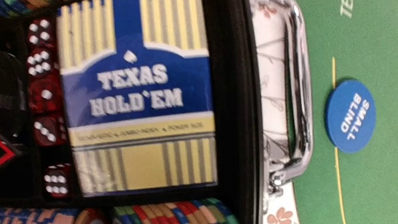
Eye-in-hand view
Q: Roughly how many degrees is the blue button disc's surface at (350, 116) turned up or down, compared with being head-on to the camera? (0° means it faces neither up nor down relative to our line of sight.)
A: 4 degrees down
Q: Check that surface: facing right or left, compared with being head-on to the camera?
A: right
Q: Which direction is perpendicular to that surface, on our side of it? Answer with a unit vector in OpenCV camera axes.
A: (0.10, 0.03, -0.99)
